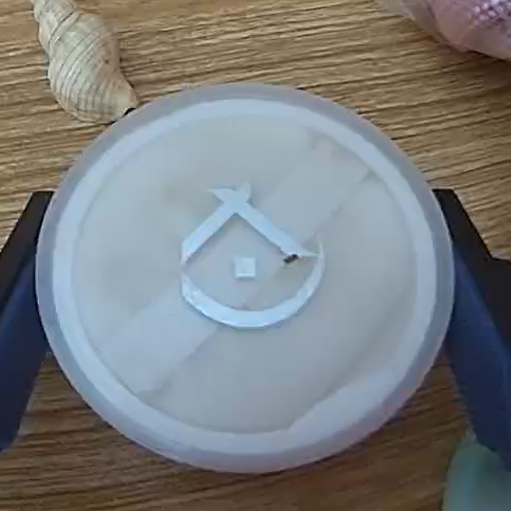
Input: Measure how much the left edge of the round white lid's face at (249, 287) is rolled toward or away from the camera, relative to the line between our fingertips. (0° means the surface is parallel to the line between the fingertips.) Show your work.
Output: Normal (right, down, forward): (0.04, -0.30, -0.95)
Line between the fingertips: (1.00, 0.00, 0.03)
Result: 1° toward the camera
